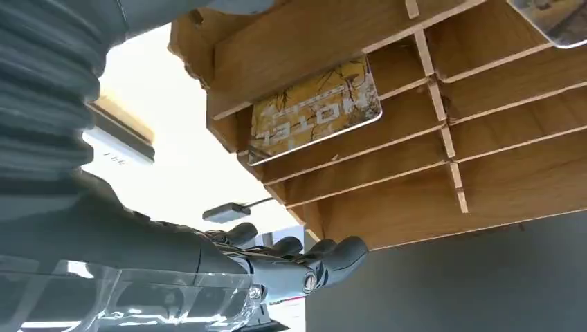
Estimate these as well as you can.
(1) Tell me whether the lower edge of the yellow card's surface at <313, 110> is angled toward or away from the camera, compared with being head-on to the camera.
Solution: toward
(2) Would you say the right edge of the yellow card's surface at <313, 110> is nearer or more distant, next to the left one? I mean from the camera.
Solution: nearer
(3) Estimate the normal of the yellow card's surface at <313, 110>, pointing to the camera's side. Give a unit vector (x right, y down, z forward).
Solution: (-0.48, -0.55, -0.68)
